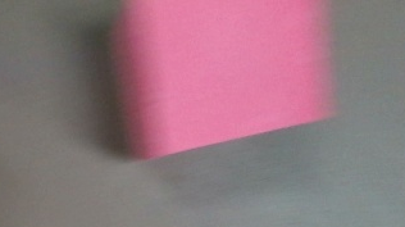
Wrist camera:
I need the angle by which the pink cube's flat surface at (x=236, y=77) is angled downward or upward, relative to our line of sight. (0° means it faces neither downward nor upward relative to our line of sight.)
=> up by 10 degrees
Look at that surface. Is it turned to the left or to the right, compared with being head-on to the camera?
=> right
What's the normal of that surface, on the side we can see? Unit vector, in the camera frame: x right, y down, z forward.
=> (0.22, -0.11, -0.97)
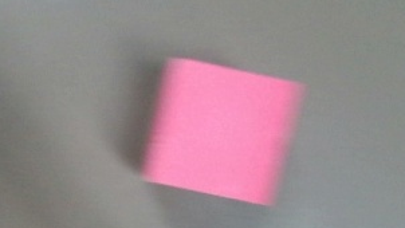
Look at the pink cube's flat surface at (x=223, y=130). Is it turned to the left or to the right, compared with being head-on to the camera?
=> right
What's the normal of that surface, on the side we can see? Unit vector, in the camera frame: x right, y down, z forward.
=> (0.13, -0.10, -0.99)
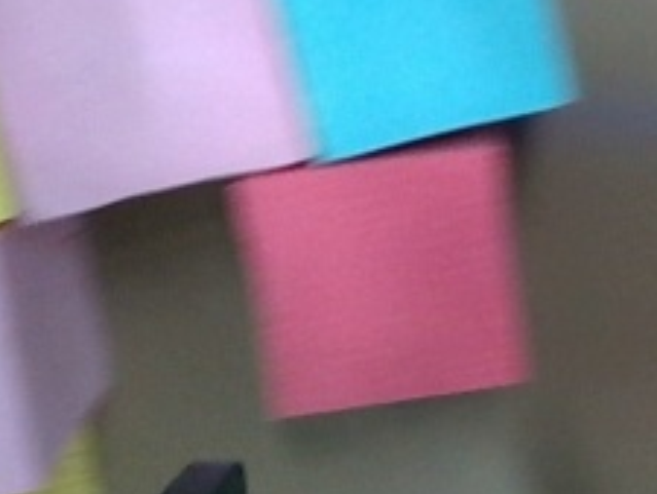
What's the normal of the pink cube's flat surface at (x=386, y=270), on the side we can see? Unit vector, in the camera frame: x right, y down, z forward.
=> (-0.12, 0.32, -0.94)
